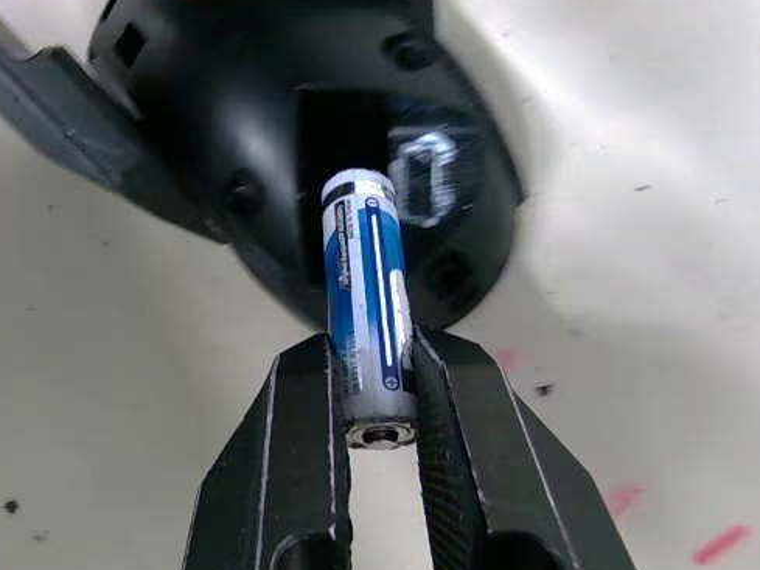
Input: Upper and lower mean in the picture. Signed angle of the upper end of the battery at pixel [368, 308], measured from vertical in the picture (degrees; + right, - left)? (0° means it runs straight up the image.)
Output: -6
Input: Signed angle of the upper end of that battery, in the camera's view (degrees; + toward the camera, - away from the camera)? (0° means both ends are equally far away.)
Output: -37
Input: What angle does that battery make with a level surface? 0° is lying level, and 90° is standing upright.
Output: 28°.
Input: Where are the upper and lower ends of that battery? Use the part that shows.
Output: [354, 169] and [381, 448]
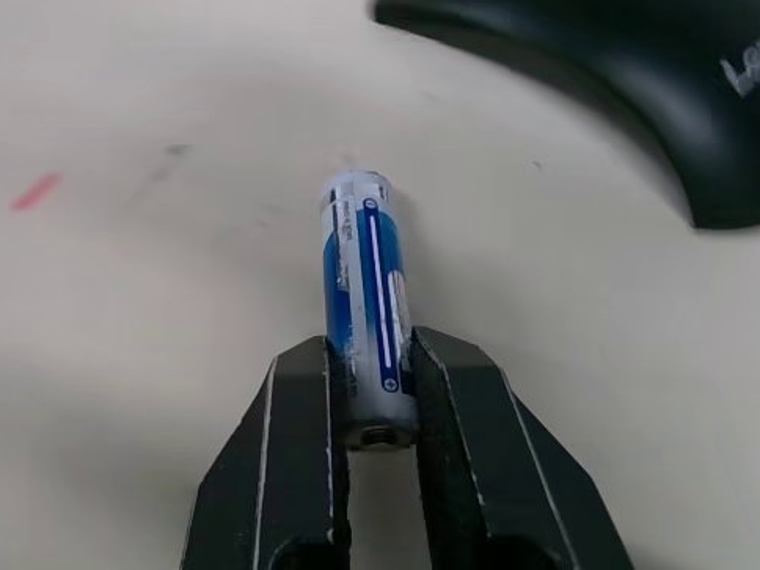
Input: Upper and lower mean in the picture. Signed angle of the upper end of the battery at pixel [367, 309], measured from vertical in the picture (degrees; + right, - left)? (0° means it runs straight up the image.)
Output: -4
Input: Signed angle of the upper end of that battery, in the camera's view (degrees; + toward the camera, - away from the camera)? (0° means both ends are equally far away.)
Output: -45
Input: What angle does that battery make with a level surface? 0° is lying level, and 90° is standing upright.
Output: 11°.
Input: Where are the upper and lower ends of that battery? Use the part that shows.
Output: [357, 169] and [377, 449]
